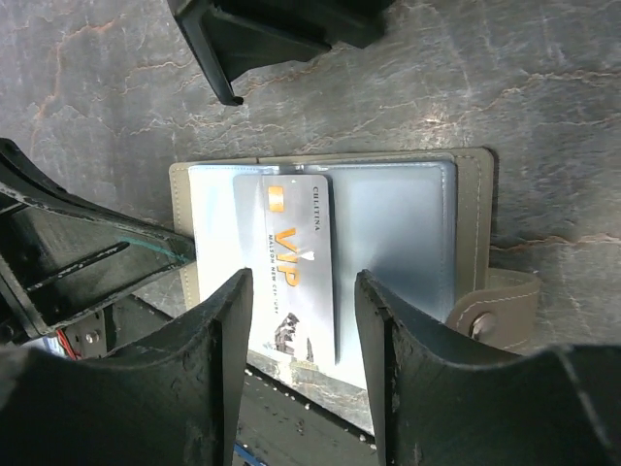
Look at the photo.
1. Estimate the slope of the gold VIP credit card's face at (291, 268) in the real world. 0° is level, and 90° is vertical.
2 deg
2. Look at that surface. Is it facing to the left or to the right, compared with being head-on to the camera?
to the left
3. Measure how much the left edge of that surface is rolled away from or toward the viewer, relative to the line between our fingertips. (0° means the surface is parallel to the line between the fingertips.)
away from the viewer by 34 deg
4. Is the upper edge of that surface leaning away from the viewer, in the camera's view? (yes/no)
no
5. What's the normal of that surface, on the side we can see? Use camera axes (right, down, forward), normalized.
[-0.55, 0.21, -0.81]
